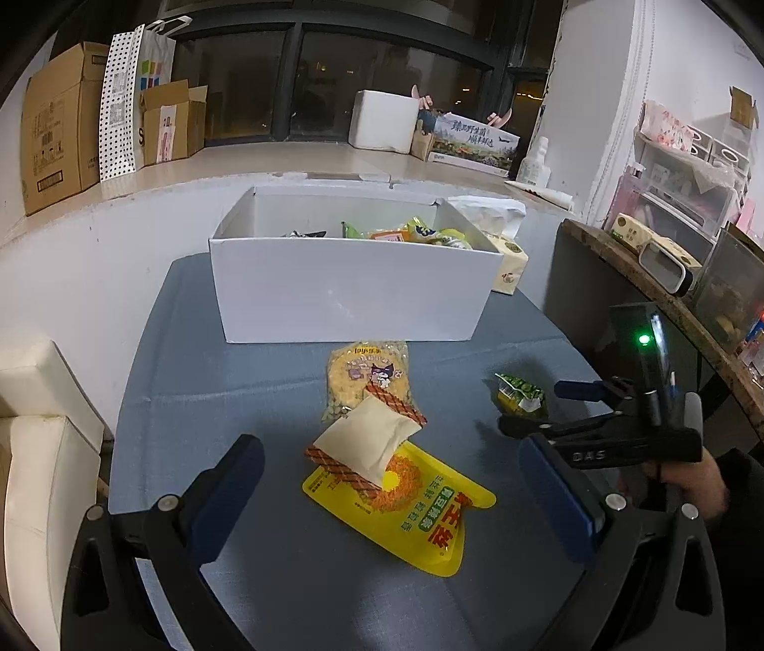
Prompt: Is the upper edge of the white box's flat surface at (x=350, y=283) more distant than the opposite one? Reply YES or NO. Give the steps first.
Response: Normal (right, down, forward): x=0.18, y=0.64, z=-0.75
Result: NO

